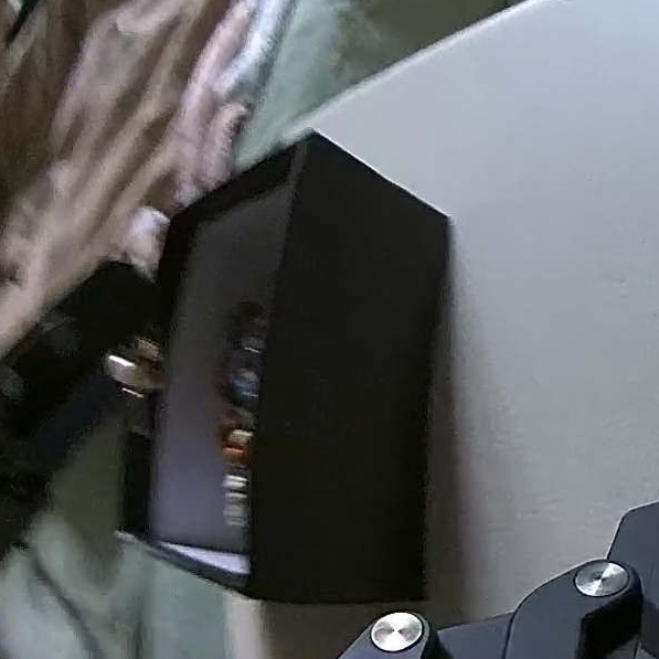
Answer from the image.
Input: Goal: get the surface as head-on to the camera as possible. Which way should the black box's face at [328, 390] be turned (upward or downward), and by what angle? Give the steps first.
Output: Normal (right, down, forward): [0.59, -0.09, -0.80]
Result: Turn it downward by 3 degrees.
